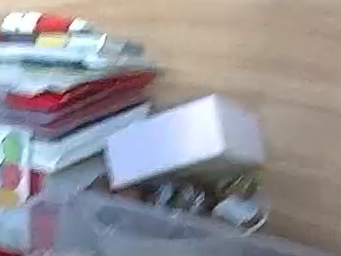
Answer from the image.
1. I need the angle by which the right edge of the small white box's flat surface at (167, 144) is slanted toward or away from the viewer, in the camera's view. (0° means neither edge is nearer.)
28 degrees toward the viewer
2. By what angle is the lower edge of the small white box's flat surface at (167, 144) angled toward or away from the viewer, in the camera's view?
2 degrees toward the viewer
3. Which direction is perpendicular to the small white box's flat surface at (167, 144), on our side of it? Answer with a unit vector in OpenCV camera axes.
x=-0.46, y=-0.06, z=-0.89
